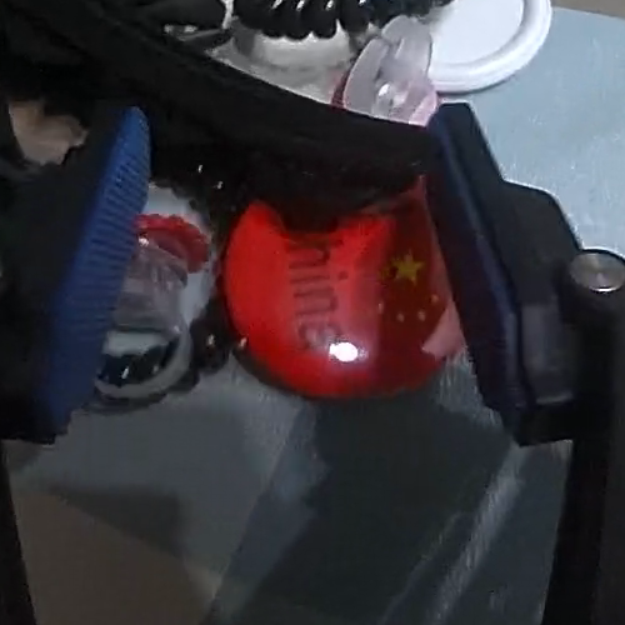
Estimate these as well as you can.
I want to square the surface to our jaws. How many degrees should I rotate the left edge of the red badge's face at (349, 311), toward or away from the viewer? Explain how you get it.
Normal (right, down, forward): x=-0.13, y=-0.24, z=-0.96
Line between the fingertips: x=1.00, y=-0.01, z=0.03
Result: turn it 9° toward the viewer
